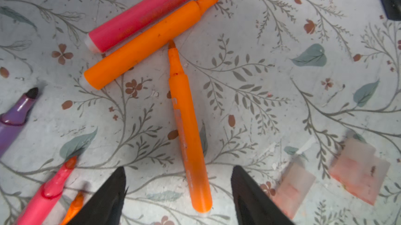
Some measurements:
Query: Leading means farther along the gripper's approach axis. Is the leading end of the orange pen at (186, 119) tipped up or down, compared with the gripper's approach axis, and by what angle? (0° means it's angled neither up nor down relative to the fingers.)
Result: 60 degrees up
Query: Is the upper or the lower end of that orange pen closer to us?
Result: Upper
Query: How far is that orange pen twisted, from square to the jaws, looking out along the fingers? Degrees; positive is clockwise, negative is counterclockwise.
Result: -14
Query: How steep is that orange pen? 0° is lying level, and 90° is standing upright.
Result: 3 degrees
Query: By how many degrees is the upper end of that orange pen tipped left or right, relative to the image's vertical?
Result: 12 degrees left
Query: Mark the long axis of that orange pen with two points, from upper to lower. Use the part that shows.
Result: (169, 41) and (206, 214)
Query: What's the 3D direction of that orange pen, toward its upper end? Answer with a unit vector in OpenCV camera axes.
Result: x=-0.21, y=-0.97, z=-0.13
